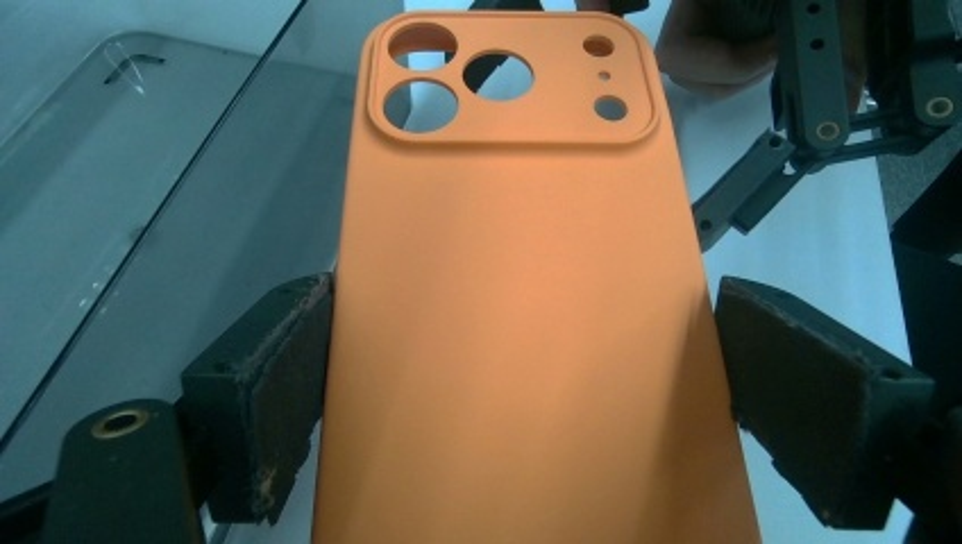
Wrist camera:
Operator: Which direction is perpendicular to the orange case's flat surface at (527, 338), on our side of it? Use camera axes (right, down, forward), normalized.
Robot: (0.04, -0.38, -0.92)
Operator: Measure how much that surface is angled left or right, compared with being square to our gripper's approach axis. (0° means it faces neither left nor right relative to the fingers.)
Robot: 3 deg right
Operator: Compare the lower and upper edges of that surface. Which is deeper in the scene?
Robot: the upper edge
